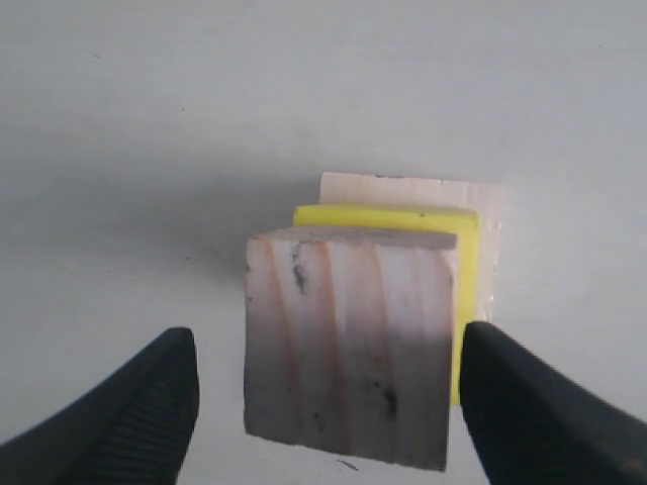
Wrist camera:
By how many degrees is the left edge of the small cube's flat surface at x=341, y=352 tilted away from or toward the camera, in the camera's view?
17 degrees away
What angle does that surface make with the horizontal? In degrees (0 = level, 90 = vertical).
3 degrees
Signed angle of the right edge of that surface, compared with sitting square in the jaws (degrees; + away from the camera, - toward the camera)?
-19
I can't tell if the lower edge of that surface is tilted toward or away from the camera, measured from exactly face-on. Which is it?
away
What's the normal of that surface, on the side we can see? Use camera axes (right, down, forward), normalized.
x=-0.31, y=0.13, z=-0.94
